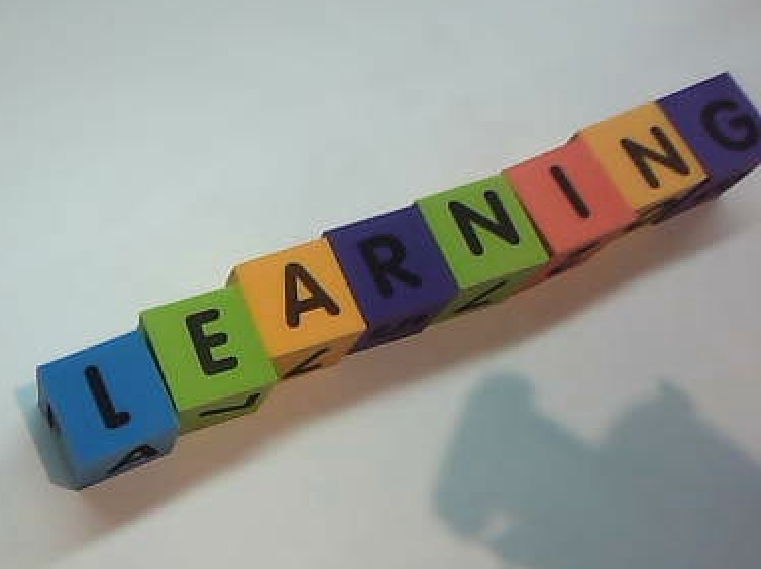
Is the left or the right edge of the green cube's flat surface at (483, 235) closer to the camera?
the left edge
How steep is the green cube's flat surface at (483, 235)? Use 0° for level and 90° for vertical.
0°
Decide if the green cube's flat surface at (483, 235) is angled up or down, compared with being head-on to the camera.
up
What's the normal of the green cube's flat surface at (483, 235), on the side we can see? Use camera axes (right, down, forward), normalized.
[0.31, -0.40, -0.86]
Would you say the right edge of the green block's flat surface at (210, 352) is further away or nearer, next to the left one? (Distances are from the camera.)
further away
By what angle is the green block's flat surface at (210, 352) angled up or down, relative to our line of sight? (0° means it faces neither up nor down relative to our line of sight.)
20° up
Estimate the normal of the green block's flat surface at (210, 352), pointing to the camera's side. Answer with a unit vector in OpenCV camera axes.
[0.32, -0.40, -0.86]
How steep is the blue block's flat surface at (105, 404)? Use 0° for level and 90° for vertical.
0°
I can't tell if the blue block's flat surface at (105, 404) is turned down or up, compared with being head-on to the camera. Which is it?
up
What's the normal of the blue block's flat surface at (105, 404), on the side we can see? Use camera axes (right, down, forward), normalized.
[0.31, -0.40, -0.86]
